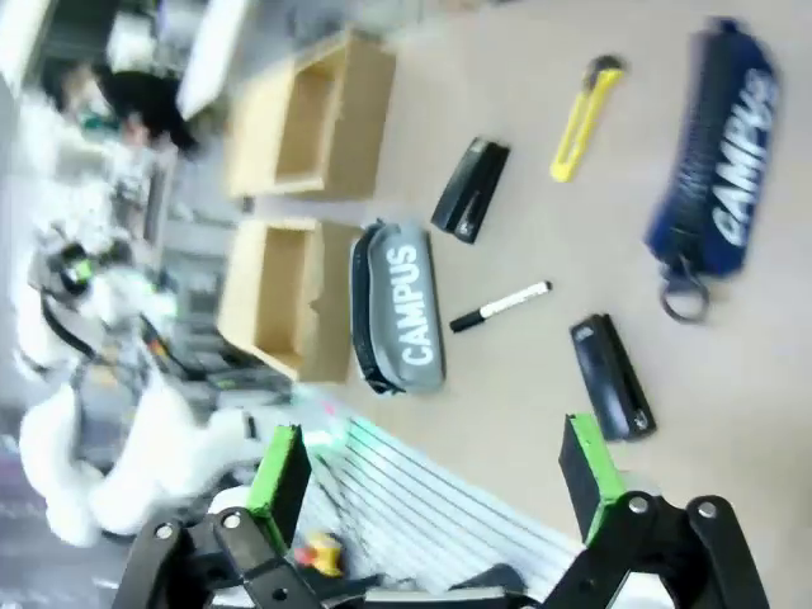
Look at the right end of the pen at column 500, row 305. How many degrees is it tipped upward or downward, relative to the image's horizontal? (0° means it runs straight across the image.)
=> up by 24°
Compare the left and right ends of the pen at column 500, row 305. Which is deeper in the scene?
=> left
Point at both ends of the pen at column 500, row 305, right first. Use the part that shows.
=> column 550, row 282 and column 450, row 328
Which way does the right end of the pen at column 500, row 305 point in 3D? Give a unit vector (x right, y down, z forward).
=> (0.65, -0.35, -0.67)
